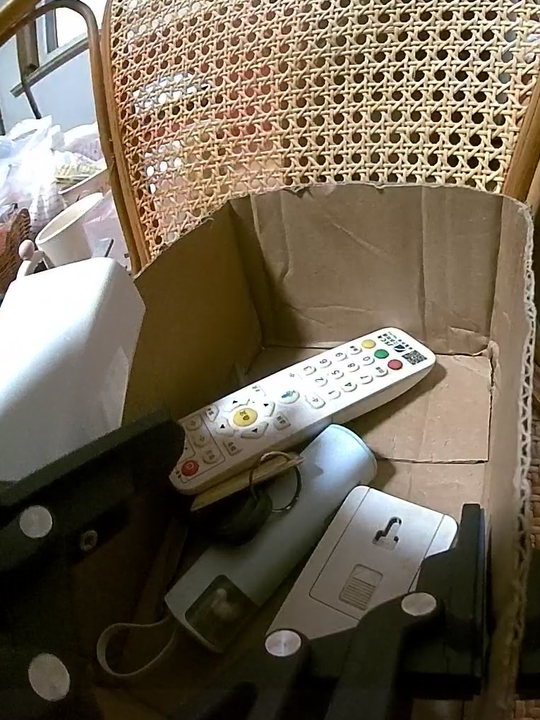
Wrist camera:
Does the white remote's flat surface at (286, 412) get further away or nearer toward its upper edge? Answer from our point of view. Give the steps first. Normal (right, down, forward): x=-0.12, y=-0.79, z=-0.61
Result: further away
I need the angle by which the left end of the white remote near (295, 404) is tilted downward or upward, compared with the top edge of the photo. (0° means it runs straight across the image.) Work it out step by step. Ends: left (165, 470); right (430, 344)
Result: down by 25°
